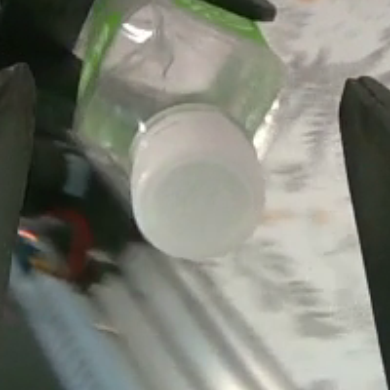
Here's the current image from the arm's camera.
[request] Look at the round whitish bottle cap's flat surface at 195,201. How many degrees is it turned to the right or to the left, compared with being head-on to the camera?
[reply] 6° right.
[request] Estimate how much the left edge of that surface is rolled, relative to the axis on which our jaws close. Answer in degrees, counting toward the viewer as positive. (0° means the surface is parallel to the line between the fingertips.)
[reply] 5
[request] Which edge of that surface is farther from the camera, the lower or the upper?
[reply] Lower.
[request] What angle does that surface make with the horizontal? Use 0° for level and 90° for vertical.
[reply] 56°.
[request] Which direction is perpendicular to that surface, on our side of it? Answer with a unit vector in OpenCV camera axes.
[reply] [0.08, 0.46, -0.89]
